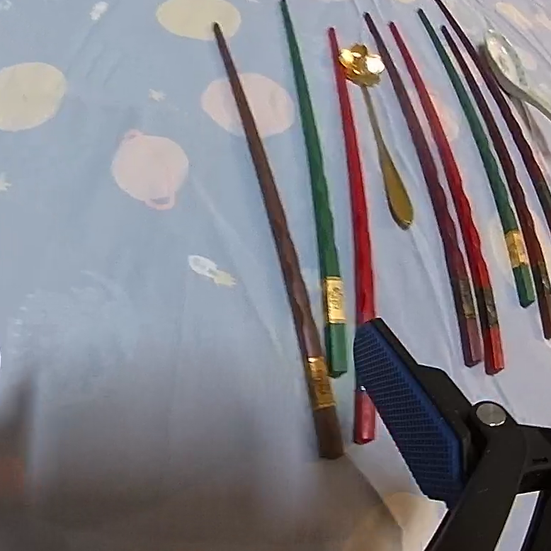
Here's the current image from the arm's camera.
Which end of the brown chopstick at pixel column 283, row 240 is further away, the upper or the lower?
upper
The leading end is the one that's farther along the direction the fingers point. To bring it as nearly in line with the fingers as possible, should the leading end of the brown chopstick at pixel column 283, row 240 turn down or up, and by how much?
turn it down by 42°
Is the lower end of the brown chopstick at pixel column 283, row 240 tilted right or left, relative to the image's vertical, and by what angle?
right by 15°
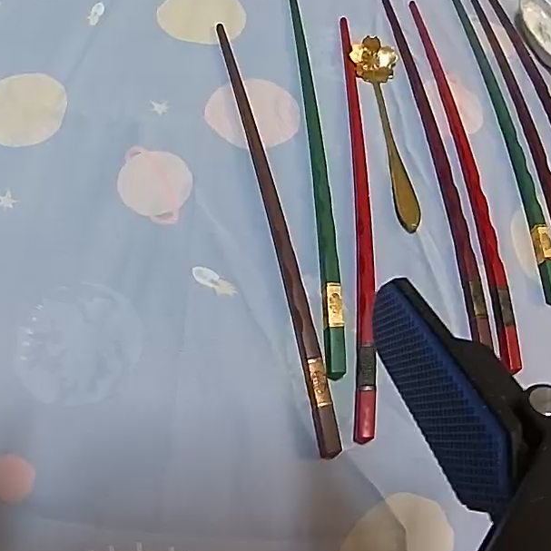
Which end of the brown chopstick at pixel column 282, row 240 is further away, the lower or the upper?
upper
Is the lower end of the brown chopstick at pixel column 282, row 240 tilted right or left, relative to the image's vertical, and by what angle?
right by 15°
